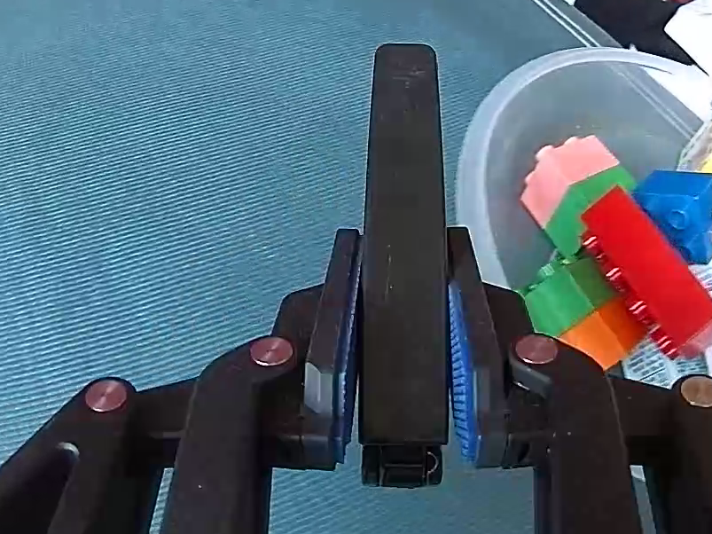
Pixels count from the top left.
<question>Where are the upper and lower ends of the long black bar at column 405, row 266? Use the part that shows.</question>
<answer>column 405, row 44 and column 403, row 485</answer>
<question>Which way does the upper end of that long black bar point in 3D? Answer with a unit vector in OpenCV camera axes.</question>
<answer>x=0.05, y=-0.91, z=0.41</answer>
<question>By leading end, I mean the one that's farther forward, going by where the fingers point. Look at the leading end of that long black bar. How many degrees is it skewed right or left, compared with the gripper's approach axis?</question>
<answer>1 degree right</answer>
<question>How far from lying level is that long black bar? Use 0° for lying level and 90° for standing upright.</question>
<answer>5 degrees</answer>
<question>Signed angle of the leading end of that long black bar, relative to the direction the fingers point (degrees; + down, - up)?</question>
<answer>-33</answer>
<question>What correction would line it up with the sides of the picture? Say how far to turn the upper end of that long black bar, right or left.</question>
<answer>0 degrees</answer>
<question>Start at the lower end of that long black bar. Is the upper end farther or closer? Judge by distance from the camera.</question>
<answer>farther</answer>
